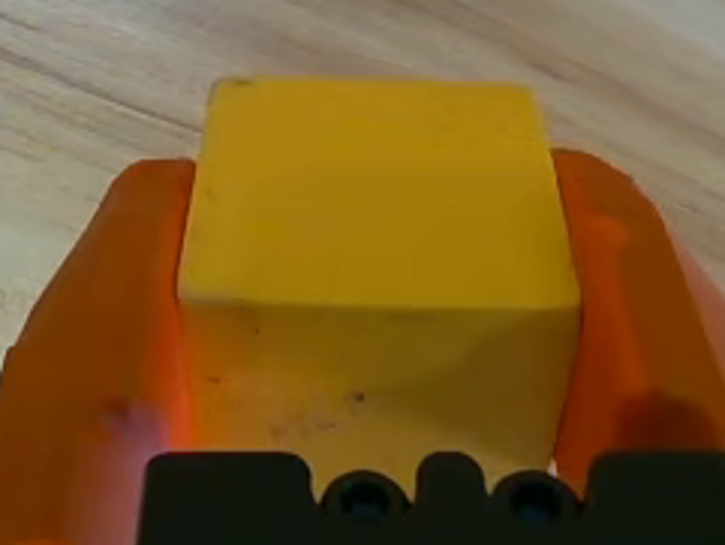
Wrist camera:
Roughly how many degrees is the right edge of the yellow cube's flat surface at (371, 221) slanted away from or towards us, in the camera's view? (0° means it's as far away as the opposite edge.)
0°

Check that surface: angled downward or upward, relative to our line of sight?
upward

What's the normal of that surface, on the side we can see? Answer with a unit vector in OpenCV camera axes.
x=0.00, y=-0.65, z=-0.76

